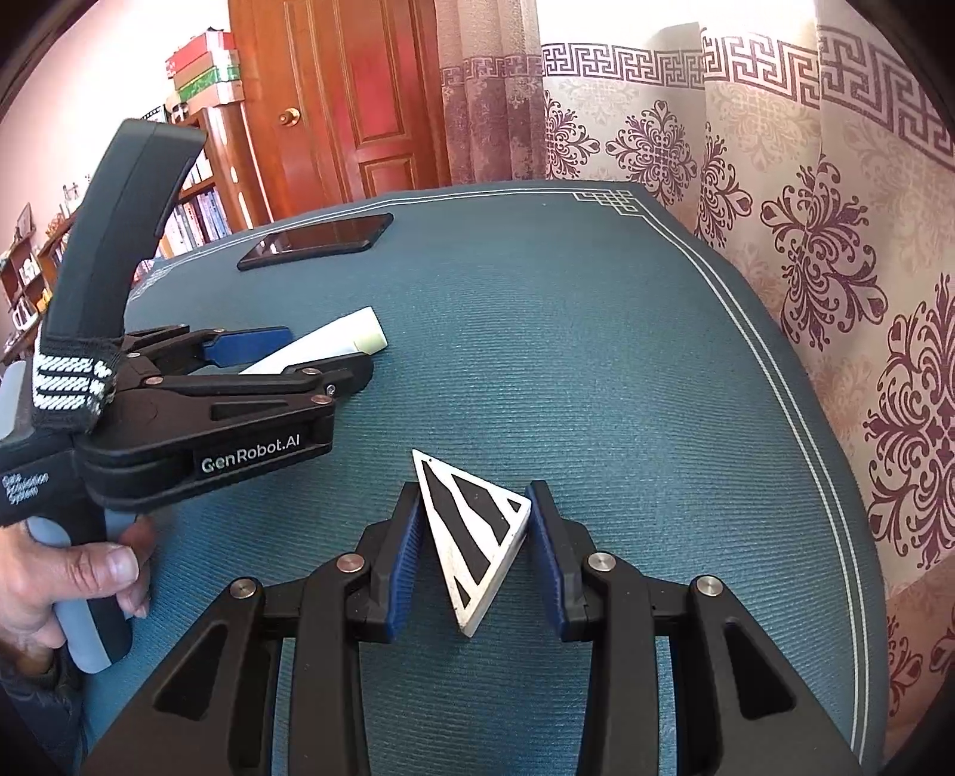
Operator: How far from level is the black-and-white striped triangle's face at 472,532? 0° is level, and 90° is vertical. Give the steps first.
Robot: Normal (right, down, forward): (-0.02, -0.69, -0.72)
Up: (-0.09, -0.68, -0.73)
Result: 4 deg
